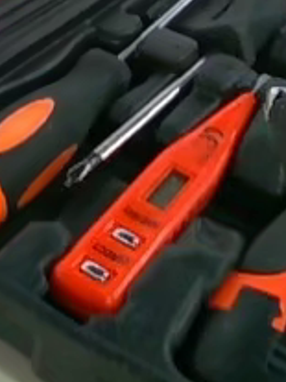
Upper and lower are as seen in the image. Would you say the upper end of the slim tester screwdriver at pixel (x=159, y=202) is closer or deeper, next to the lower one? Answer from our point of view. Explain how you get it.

Ends: upper (x=255, y=94); lower (x=63, y=307)
Axis, lower to upper (right, down, forward): [0.47, -0.50, 0.72]
Result: deeper

